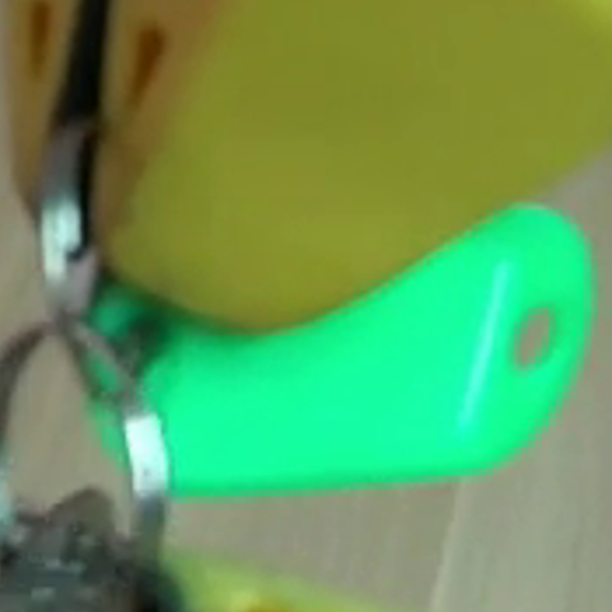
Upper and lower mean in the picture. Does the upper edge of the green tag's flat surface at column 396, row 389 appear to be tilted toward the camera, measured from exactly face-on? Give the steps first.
Normal (right, down, forward): [0.58, 0.33, -0.74]
Result: Yes.

